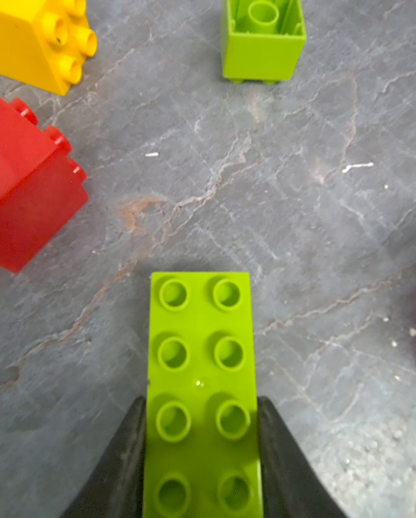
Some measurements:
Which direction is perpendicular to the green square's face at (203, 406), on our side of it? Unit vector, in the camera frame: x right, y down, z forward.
x=0.05, y=-0.30, z=-0.95

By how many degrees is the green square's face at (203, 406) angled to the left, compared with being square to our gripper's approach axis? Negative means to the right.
-3

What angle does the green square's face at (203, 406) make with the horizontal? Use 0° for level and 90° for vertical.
2 degrees

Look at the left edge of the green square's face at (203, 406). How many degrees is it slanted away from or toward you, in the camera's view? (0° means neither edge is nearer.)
2 degrees toward me

